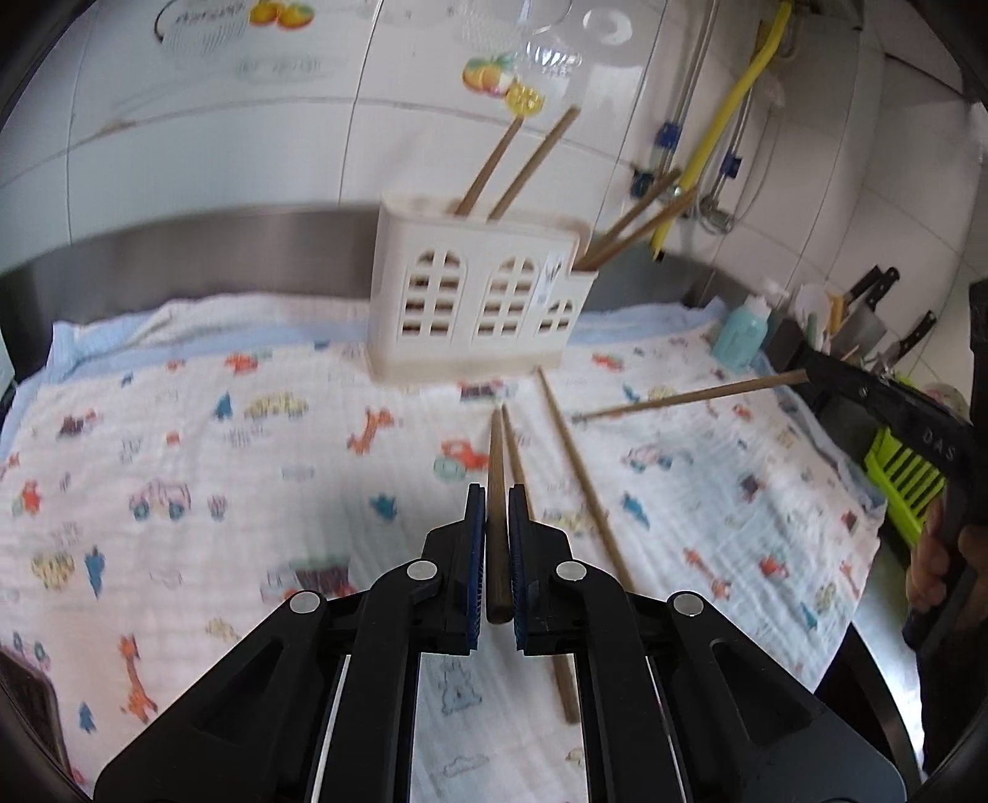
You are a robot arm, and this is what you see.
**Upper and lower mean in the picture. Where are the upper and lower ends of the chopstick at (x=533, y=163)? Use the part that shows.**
(x=577, y=106) and (x=491, y=222)

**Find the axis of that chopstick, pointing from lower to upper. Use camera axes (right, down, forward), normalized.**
x=0.54, y=-0.65, z=-0.54

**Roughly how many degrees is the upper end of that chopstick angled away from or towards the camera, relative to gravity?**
Away from the camera by 2°.

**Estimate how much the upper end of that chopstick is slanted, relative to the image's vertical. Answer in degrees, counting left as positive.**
-37

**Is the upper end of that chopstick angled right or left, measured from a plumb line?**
Right.

